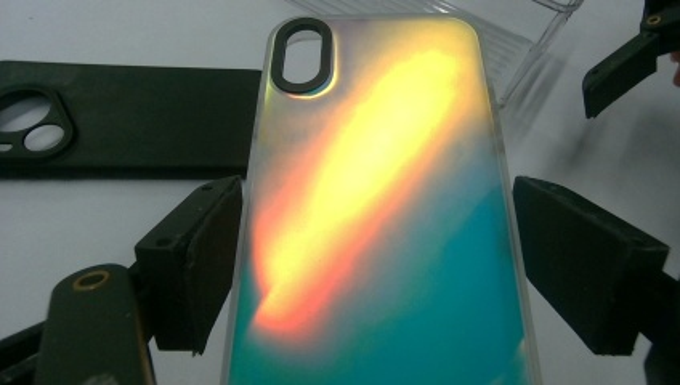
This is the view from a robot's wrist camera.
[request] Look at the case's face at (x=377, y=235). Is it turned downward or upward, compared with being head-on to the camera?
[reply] upward
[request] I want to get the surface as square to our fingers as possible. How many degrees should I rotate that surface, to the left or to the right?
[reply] turn it to the right by 2 deg
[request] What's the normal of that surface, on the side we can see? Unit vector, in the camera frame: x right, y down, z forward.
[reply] x=-0.02, y=-0.34, z=-0.94
